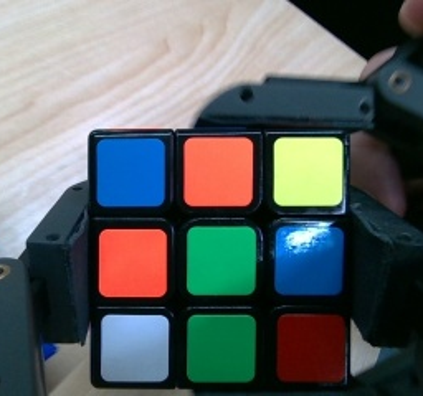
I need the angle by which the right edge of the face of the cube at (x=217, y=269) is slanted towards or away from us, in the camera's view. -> away by 4 deg
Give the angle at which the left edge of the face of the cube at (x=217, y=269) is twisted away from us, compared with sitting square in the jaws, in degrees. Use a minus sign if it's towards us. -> 3
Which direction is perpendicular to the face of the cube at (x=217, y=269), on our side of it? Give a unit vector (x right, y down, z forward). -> x=0.05, y=-0.02, z=-1.00
